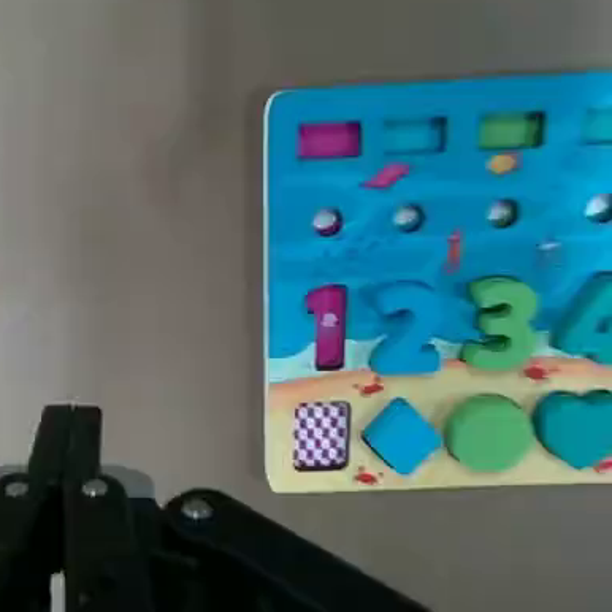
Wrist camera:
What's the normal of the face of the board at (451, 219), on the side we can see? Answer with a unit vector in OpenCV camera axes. x=0.25, y=0.31, z=-0.91
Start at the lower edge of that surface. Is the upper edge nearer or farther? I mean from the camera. nearer
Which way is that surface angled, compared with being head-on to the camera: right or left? right
